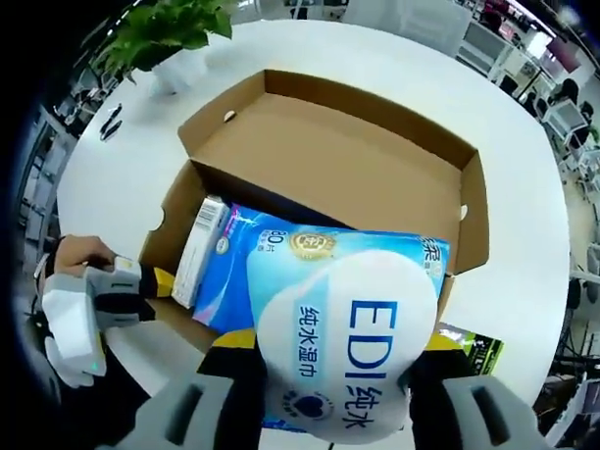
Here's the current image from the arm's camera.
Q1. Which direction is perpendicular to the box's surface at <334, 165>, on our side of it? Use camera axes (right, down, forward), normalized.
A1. [-0.02, -0.40, -0.91]

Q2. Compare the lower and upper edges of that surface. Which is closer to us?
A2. Lower.

